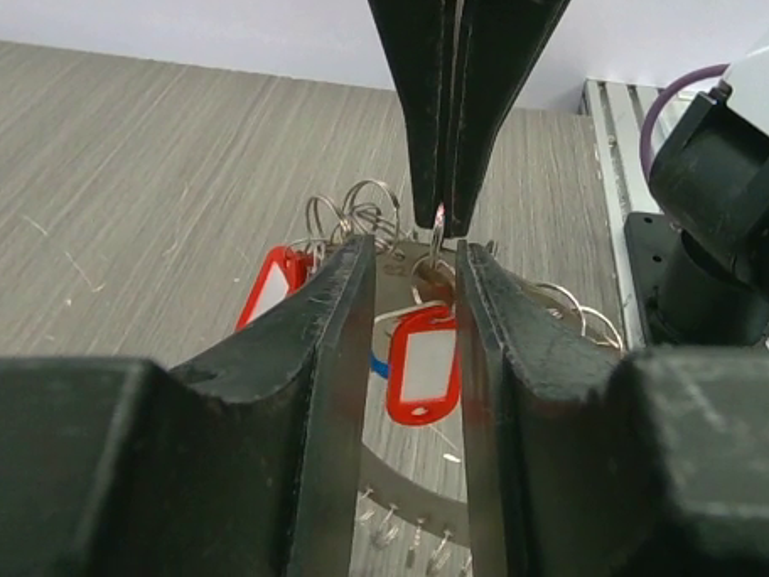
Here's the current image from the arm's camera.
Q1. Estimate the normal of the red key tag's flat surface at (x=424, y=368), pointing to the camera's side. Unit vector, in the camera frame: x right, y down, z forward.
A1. [0.13, 0.54, -0.83]

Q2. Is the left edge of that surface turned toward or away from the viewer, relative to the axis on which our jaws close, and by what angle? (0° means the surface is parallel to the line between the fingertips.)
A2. 10 deg toward

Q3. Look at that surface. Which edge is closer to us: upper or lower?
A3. upper

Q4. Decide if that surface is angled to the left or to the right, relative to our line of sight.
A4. right

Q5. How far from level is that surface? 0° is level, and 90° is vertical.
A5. 76 deg

